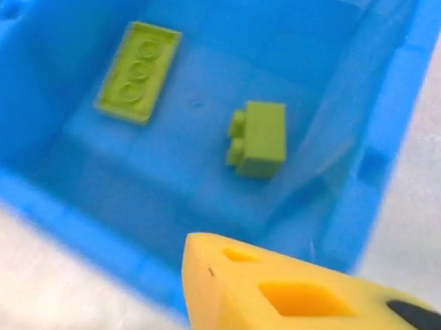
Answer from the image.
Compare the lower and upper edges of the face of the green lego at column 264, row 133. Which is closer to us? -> lower
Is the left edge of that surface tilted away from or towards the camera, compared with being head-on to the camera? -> towards
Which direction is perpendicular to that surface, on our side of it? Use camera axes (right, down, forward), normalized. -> x=0.14, y=-0.19, z=-0.97
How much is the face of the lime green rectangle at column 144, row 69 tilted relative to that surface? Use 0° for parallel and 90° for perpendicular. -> 4 deg
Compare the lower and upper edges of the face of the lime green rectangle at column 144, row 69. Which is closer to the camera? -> lower
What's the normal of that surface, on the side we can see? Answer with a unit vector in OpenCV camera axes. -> x=0.18, y=-0.25, z=-0.95
